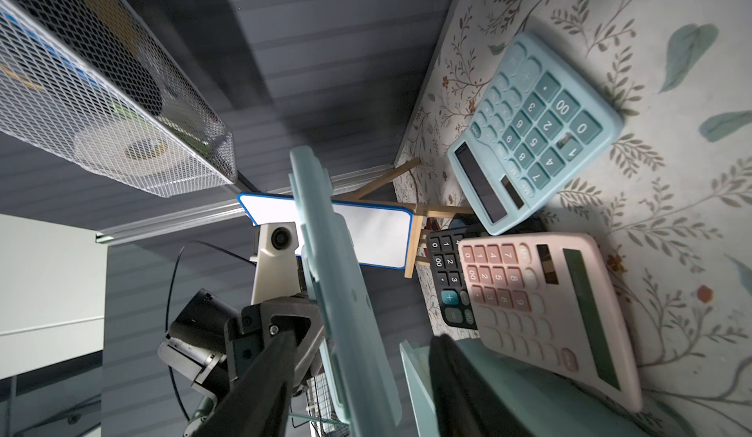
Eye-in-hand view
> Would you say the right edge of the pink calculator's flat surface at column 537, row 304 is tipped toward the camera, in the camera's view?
yes
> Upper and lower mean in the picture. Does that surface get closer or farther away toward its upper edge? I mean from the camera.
closer
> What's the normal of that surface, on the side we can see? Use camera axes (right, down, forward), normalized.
[-0.87, 0.20, -0.46]
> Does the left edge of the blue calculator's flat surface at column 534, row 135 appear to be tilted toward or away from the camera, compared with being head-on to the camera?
away
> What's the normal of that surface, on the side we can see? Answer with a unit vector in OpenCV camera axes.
[-0.95, 0.17, -0.26]
